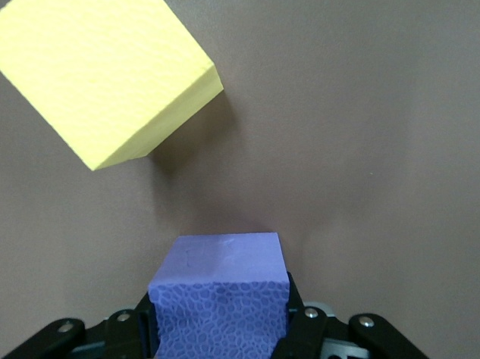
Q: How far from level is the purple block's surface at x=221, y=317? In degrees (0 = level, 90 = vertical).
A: 5°
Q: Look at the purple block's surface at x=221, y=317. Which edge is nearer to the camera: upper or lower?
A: the upper edge
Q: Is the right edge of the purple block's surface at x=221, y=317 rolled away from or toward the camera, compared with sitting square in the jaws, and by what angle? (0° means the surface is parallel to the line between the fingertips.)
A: 1° toward the camera
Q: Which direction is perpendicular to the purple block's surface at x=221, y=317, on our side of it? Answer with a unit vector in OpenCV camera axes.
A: [-0.03, 0.10, -1.00]
